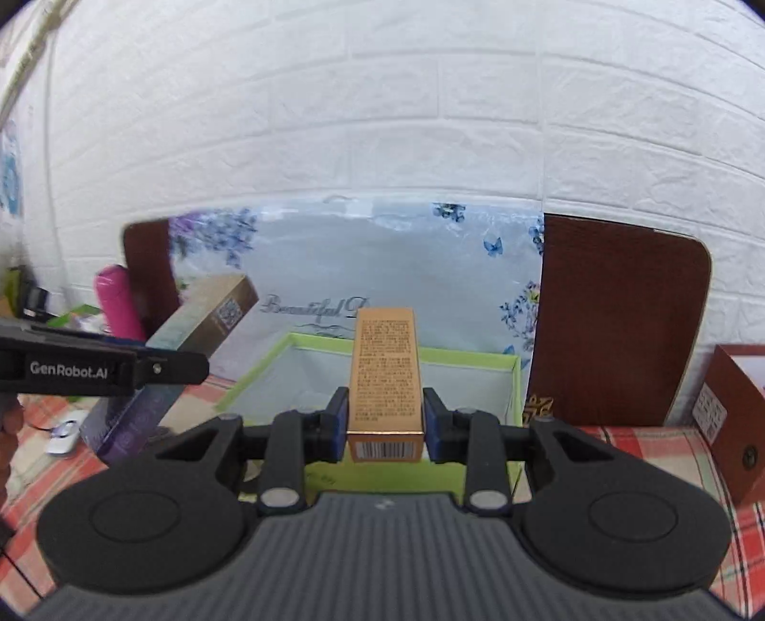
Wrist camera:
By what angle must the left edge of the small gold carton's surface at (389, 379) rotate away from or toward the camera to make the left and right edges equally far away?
turn it 2 degrees toward the camera
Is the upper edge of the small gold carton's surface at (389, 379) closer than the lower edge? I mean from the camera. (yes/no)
no
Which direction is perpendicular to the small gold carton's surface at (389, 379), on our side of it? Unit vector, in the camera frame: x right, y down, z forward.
(-0.04, -0.79, -0.61)
